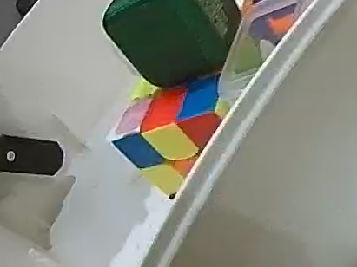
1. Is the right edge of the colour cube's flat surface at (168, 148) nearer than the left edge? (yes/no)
Yes
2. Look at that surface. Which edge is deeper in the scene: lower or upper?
The lower edge
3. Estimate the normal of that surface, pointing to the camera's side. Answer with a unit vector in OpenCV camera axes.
x=-0.37, y=0.71, z=-0.60
